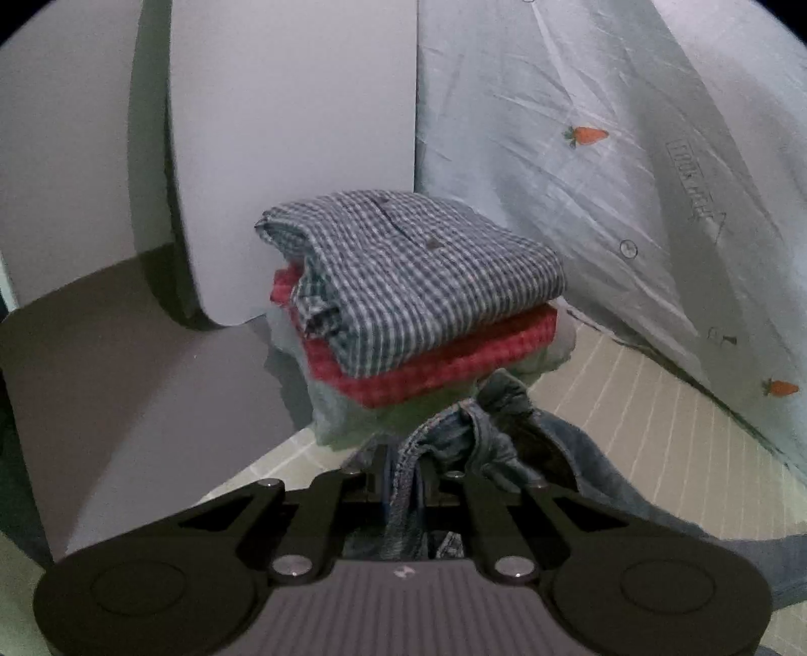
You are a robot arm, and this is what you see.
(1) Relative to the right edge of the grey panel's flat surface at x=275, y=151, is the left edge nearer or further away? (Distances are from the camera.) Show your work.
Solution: Normal (right, down, forward): x=0.74, y=0.36, z=-0.56
Result: nearer
